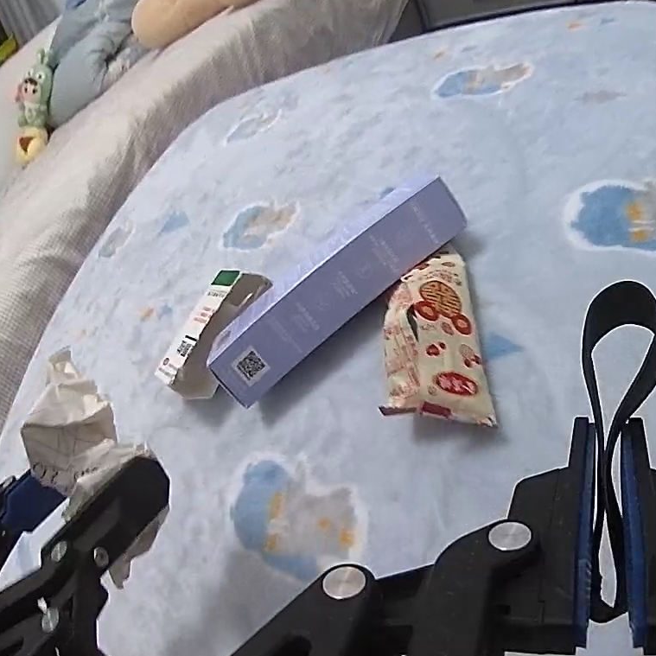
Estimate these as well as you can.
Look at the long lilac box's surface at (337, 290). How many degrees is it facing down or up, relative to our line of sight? 11° down
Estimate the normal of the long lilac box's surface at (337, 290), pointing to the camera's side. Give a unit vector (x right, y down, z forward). (0.10, 0.25, -0.96)
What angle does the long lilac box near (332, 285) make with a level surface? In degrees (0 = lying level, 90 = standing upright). 1°
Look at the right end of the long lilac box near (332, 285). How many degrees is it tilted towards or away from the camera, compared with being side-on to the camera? 2° towards
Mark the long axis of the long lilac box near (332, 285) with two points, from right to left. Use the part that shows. (449, 191) and (223, 387)
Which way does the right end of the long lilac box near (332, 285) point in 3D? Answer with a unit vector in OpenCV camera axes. (0.76, -0.64, -0.08)
